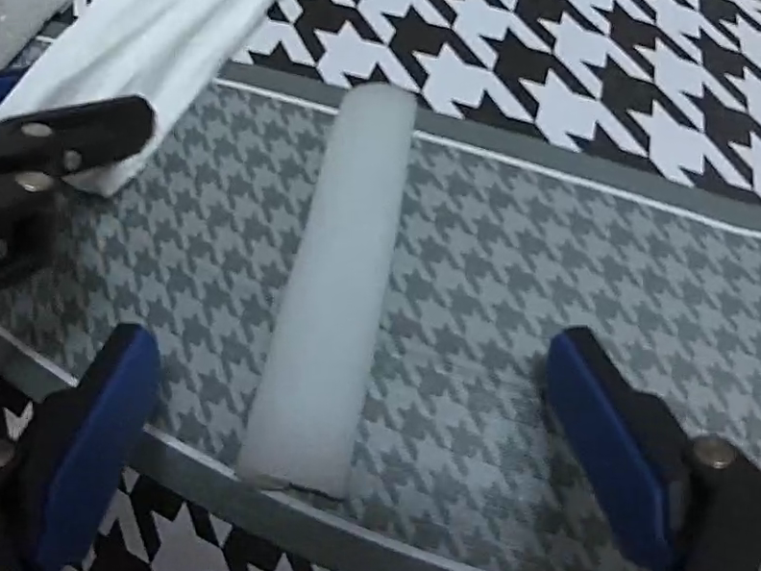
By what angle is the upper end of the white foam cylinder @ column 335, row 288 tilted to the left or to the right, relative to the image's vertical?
To the right by 13°
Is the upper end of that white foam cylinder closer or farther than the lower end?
Farther
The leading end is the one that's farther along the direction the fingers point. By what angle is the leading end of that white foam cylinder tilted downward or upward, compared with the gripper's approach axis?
Upward by 38°
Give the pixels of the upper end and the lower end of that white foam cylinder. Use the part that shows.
column 382, row 82 and column 287, row 492
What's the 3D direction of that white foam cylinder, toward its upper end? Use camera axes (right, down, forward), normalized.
[0.17, -0.88, 0.44]
